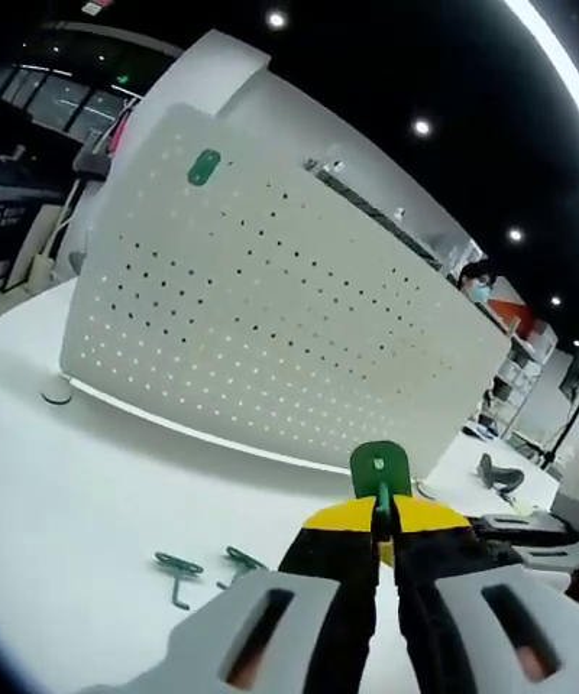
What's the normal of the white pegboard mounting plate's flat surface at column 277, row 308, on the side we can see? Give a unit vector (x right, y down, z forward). (0.22, 0.35, -0.91)
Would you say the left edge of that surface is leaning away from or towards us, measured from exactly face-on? Towards
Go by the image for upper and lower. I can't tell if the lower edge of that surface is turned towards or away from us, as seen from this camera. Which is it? Away
